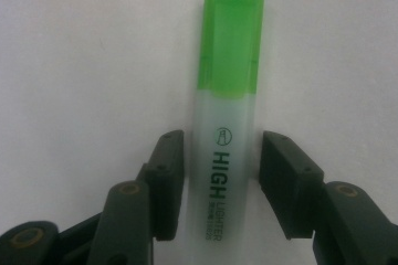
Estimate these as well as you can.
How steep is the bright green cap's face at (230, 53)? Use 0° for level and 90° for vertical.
1°

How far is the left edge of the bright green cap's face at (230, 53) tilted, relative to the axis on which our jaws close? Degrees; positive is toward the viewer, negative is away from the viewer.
-1

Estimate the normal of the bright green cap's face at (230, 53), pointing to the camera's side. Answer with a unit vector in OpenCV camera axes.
[-0.01, 0.13, -0.99]

